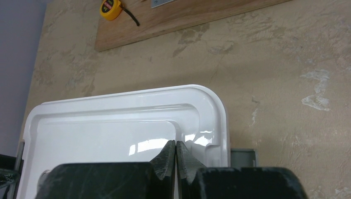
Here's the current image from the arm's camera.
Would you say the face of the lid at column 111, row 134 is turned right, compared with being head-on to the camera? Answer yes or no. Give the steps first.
Normal (right, down, forward): [-0.41, -0.20, -0.89]
Result: no

